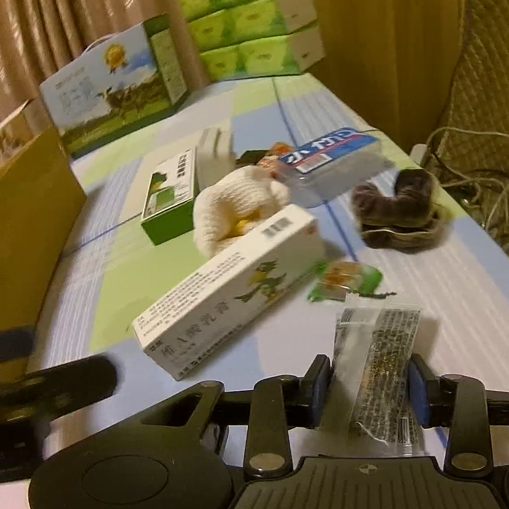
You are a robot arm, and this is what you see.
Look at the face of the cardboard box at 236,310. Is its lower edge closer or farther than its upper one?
farther
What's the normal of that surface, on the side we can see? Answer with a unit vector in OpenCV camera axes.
(0.47, 0.43, -0.77)
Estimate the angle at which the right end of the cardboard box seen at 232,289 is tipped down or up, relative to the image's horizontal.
40° up
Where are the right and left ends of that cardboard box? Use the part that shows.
318,222 and 150,360
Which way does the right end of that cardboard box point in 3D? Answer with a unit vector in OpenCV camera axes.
(0.78, -0.60, 0.16)
